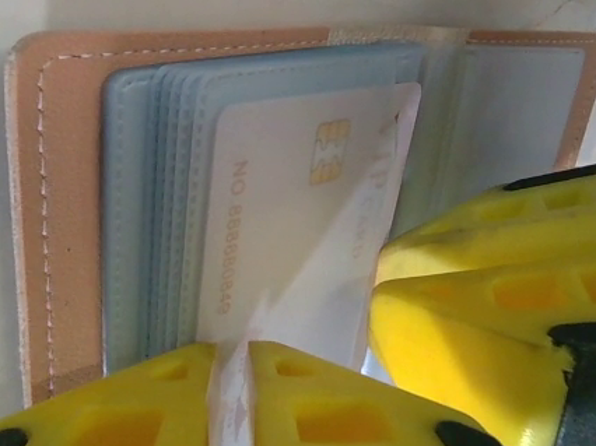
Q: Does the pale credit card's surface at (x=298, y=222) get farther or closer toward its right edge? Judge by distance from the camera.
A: farther
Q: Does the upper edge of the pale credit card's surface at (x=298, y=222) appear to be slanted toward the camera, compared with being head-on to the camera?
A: yes
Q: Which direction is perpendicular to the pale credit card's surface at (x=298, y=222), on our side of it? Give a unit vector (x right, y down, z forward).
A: x=0.73, y=0.39, z=-0.56
